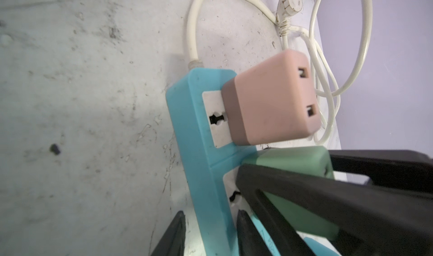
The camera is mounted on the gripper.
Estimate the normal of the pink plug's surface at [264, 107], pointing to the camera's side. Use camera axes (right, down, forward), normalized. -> (-0.67, 0.25, -0.70)
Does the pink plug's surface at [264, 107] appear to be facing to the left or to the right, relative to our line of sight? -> Left
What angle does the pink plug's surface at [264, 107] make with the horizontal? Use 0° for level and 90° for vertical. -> 87°
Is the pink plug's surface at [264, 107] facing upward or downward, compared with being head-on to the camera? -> Down
